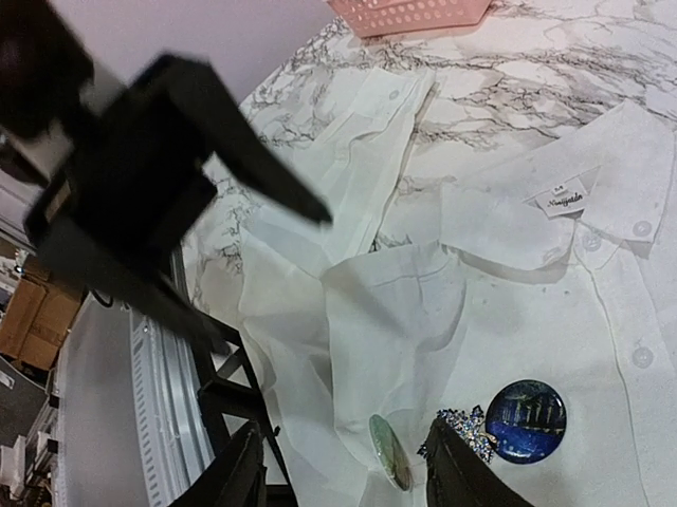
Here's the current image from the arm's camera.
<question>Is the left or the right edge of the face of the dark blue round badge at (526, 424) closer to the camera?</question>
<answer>right</answer>
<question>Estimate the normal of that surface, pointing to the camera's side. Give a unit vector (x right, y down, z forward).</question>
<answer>x=-0.61, y=-0.42, z=-0.67</answer>
